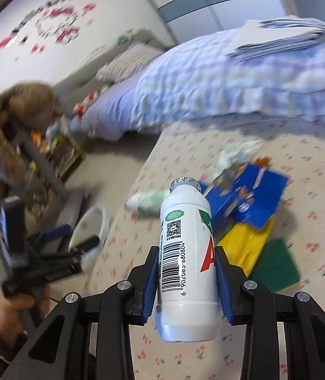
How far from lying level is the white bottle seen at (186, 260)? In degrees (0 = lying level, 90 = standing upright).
3 deg

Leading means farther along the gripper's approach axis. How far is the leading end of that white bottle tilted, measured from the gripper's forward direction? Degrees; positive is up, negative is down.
36

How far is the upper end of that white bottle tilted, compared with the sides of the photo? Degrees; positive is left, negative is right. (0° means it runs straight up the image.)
3

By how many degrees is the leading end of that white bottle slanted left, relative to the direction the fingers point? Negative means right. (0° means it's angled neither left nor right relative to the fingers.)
4

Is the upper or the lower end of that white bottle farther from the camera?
Upper

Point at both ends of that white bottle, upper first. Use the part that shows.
(182, 177) and (191, 342)

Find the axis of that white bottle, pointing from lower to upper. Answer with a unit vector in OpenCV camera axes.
[0.04, -0.72, 0.69]

